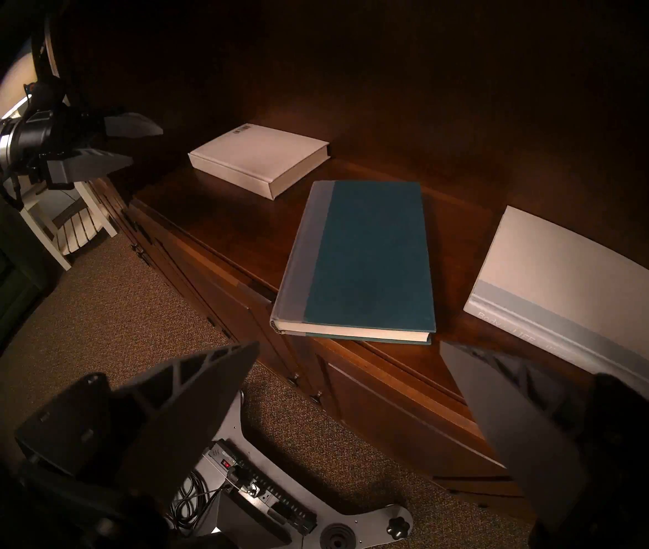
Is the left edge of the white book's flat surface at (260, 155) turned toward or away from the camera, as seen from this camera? Away from the camera.
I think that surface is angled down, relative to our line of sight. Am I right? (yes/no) No.
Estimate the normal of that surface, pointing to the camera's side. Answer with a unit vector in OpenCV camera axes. [-0.10, -0.62, -0.78]
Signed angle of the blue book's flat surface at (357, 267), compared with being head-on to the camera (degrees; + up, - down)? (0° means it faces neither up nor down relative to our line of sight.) 40
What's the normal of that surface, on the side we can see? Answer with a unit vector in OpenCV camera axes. [-0.12, -0.62, -0.78]
